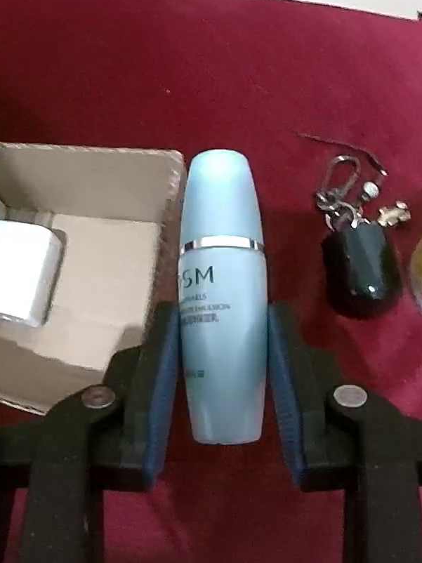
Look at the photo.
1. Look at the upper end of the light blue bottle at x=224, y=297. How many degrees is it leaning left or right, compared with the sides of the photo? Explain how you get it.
Ends: upper x=222, y=150; lower x=226, y=444
Result: 1° left.
